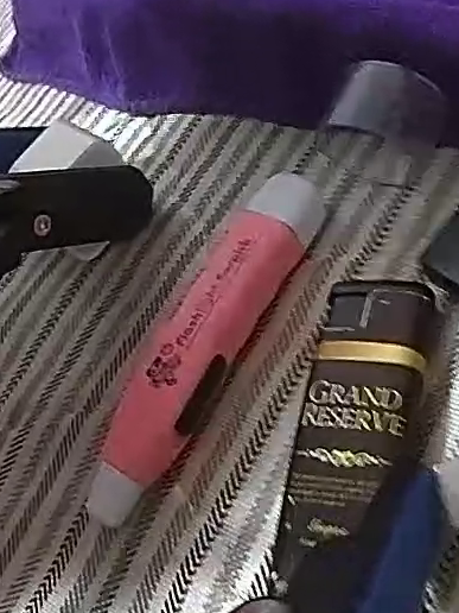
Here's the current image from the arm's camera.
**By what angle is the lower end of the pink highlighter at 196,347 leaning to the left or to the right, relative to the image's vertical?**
31° to the left

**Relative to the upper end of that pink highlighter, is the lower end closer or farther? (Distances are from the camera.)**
Closer

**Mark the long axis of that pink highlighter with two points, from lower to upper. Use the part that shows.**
99,522 and 307,179

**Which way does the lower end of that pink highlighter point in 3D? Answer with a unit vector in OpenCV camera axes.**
(-0.54, 0.81, -0.25)

